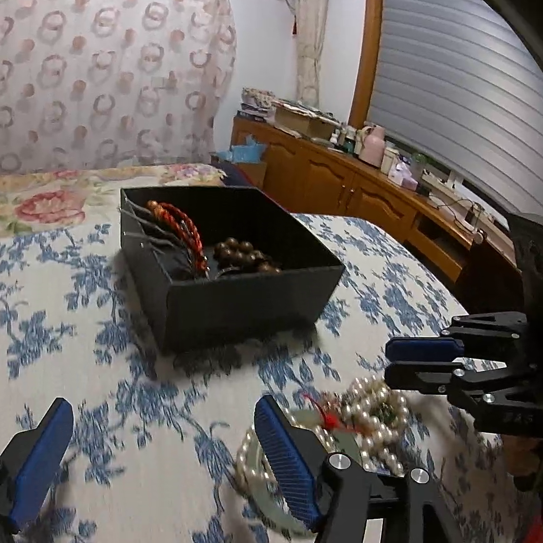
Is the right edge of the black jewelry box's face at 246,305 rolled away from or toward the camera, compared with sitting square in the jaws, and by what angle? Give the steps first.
Normal (right, down, forward): x=0.51, y=0.61, z=-0.60
Line between the fingertips: x=0.93, y=0.04, z=0.35
Result: 17 deg away from the camera
